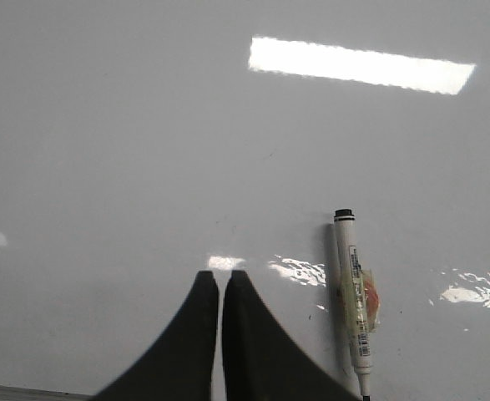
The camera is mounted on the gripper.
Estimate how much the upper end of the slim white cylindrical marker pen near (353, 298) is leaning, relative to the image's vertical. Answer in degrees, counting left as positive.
7

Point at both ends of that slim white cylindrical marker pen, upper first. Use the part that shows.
(342, 209) and (366, 400)

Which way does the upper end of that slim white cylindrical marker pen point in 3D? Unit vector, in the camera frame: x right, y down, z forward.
x=-0.06, y=-0.98, z=0.20

